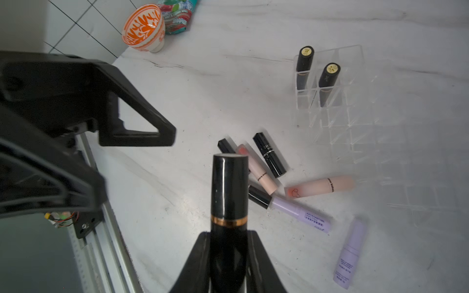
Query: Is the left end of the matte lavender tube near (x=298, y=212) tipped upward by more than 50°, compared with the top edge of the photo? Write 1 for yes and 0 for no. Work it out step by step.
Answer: Ends: left (x=271, y=199); right (x=330, y=228)
Result: 0
